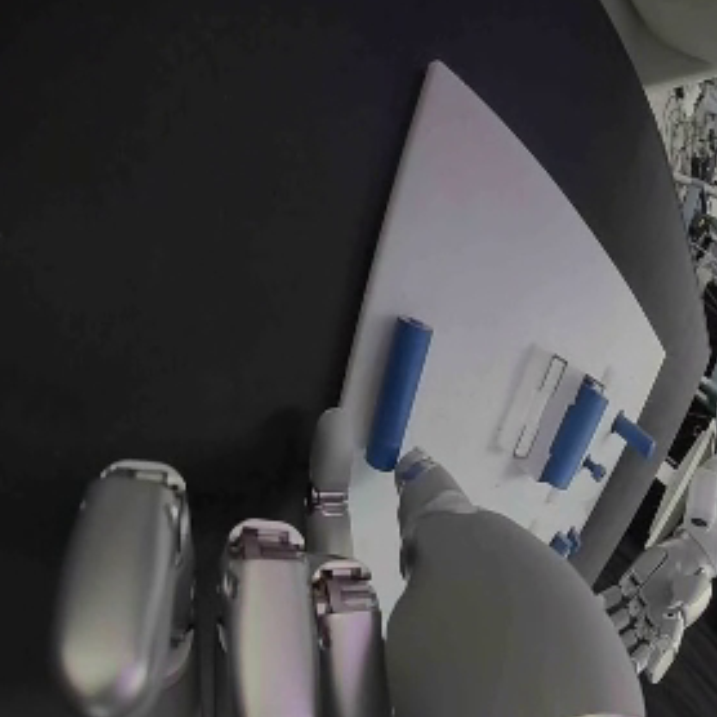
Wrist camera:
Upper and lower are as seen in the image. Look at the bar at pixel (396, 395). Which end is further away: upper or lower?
Lower.
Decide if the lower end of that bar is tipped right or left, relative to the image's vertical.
Left.
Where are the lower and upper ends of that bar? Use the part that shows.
(376, 470) and (416, 320)
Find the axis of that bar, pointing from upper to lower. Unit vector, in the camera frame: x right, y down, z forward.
[-0.26, 0.94, 0.24]
